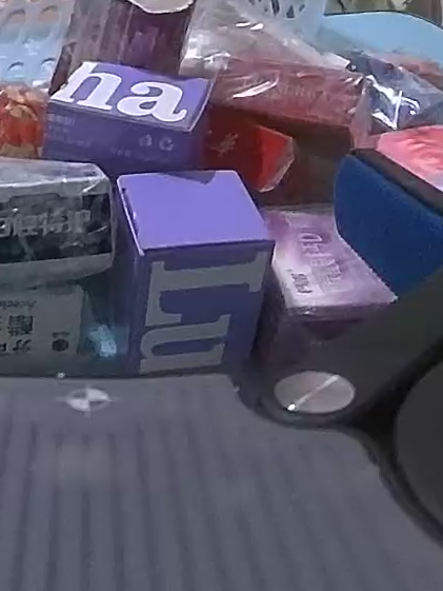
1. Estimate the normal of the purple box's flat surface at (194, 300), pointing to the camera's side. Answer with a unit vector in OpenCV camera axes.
x=0.20, y=0.58, z=-0.79
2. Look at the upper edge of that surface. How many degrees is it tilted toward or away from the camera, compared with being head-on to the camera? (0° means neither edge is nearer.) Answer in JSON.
{"direction": "toward", "degrees": 36}
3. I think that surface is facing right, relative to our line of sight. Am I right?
Yes
